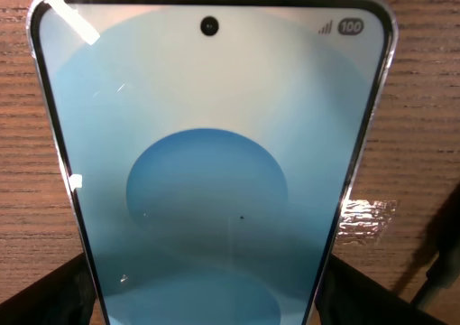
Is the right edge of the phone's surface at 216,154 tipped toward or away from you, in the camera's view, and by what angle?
2° away.
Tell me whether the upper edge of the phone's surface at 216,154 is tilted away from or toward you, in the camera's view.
Toward.
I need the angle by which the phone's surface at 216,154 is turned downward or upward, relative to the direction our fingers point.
1° down.
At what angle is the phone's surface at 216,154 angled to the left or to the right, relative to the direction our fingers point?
0°.
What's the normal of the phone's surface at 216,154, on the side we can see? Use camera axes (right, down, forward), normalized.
[0.06, 0.45, -0.89]
